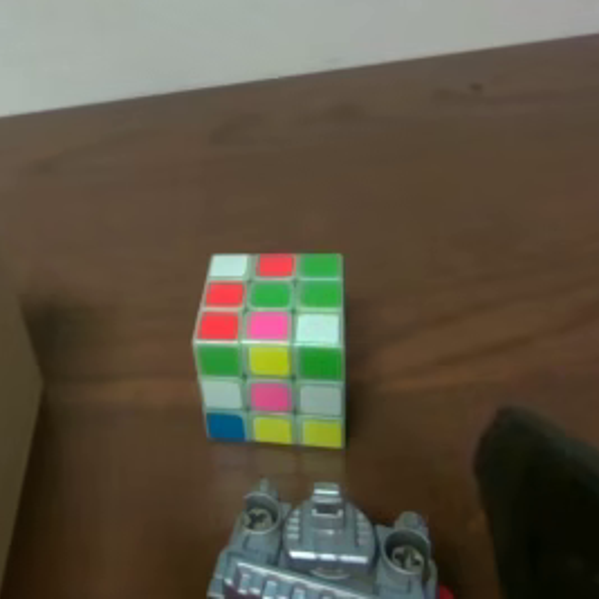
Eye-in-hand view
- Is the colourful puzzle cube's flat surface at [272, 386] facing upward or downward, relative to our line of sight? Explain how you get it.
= Normal (right, down, forward): x=-0.06, y=0.65, z=-0.76
Result: Downward.
